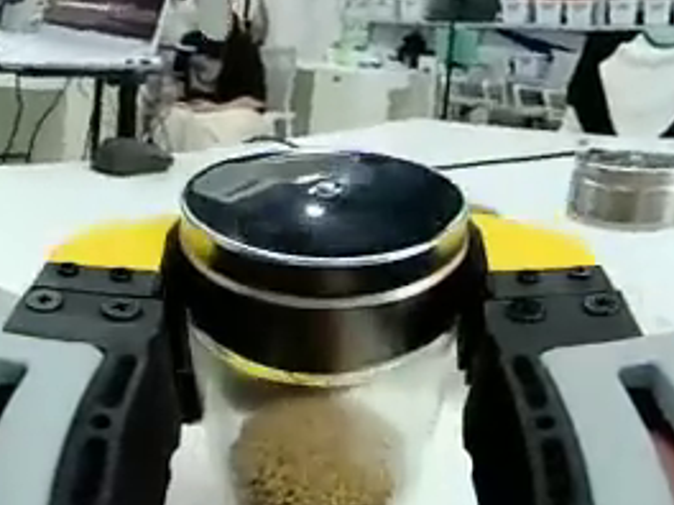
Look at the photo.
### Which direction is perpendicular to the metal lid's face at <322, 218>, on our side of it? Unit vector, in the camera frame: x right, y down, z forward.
[0.04, -0.80, -0.60]

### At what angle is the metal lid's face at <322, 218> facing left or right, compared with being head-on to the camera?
3° right.

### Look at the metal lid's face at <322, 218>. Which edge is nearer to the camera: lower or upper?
The lower edge.

